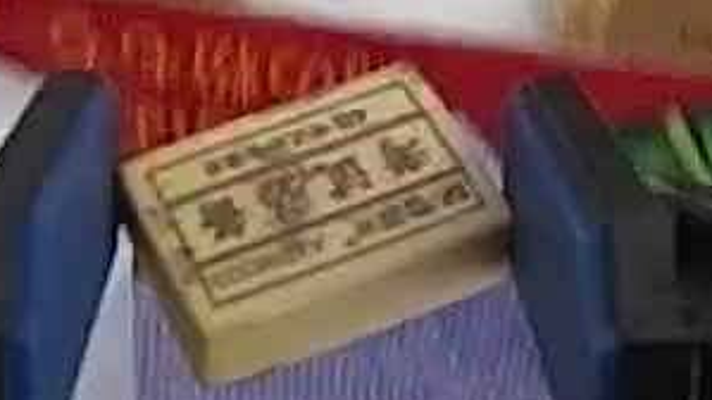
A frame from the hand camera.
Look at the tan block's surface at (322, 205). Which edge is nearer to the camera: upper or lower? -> lower
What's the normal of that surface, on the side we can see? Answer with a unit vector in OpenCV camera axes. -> [-0.06, -0.73, -0.68]
